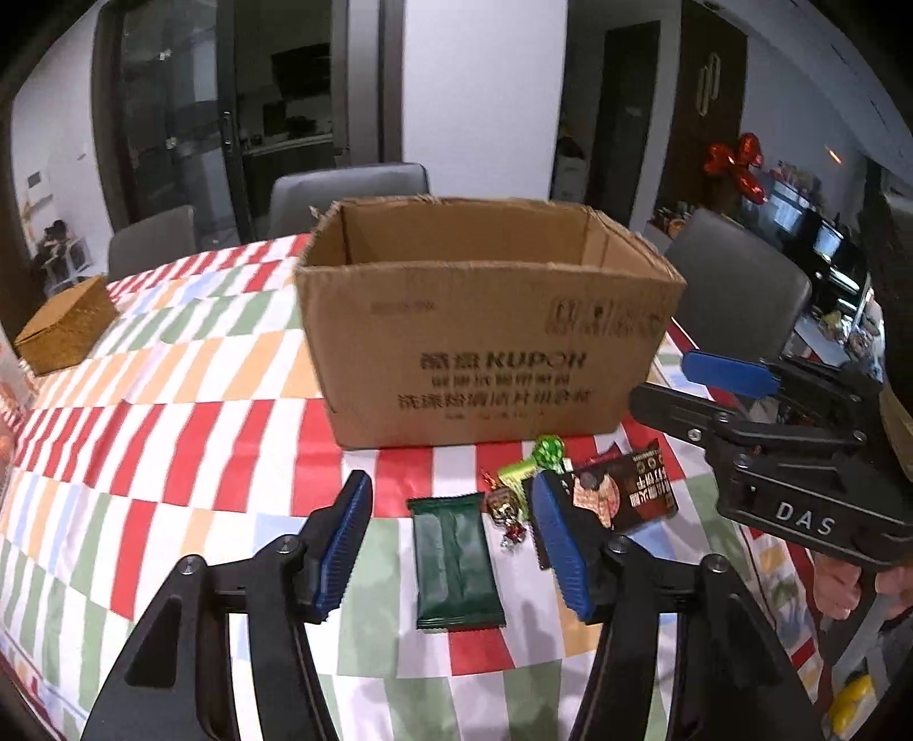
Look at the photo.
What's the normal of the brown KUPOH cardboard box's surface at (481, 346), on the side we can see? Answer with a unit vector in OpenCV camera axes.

[0.09, 0.68, -0.73]

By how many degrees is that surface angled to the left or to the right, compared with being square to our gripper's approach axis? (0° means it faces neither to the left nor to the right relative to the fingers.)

Right by 5 degrees

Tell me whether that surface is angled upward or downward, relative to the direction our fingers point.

Down

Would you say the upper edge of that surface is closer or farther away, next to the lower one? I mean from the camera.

Closer

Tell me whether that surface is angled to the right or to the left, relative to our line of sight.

Right

